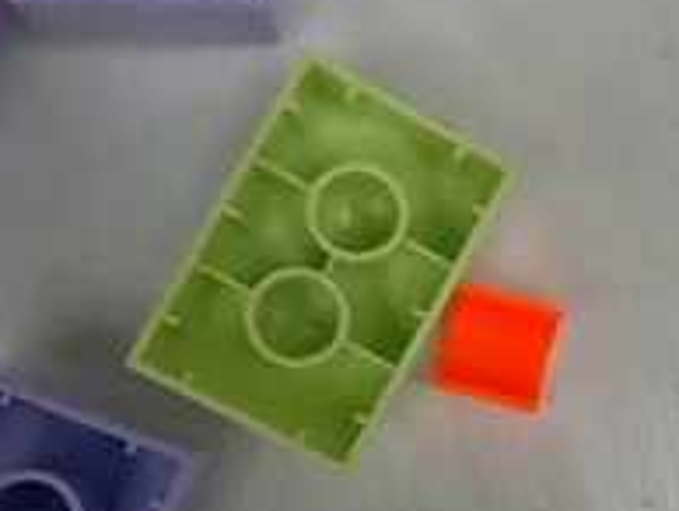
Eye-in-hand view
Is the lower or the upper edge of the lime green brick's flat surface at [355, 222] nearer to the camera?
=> the lower edge
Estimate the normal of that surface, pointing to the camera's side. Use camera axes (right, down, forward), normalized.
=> (-0.01, -0.17, -0.99)
